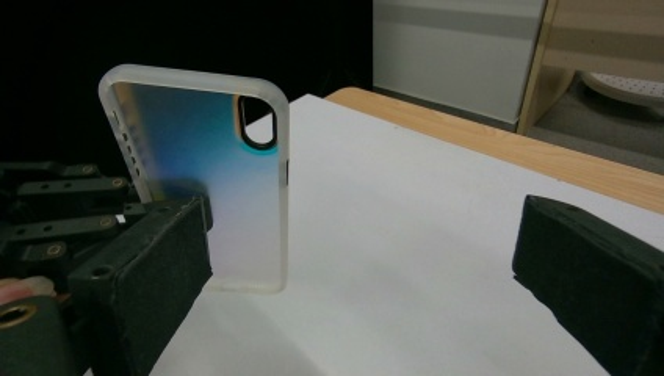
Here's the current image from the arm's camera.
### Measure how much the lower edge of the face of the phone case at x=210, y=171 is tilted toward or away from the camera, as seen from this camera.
41° away from the camera.

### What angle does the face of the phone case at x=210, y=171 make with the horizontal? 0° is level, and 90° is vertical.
89°.

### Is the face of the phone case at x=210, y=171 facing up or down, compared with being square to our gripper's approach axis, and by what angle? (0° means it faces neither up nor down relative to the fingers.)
23° down.

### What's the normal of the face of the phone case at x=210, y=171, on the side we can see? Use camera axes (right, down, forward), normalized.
x=-0.03, y=0.66, z=-0.75

